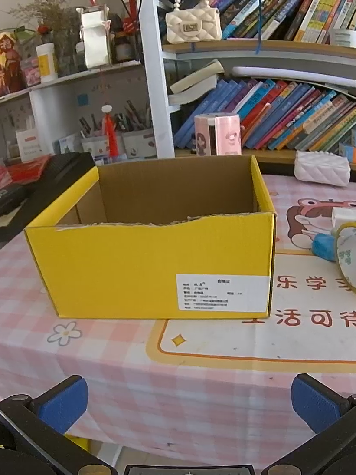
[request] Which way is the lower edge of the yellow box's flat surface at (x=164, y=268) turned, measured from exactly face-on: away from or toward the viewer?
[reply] away
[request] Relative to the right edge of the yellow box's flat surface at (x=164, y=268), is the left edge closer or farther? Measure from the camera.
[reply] farther
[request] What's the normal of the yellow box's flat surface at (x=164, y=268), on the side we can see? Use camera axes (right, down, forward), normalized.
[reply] (-0.11, 0.48, -0.87)
